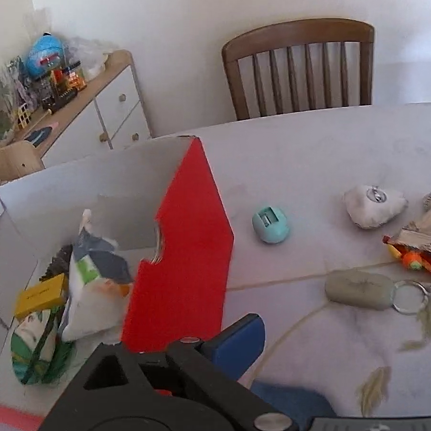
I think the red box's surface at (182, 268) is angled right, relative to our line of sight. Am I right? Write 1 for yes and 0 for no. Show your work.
Normal (right, down, forward): [0.93, -0.12, -0.34]
Result: 1
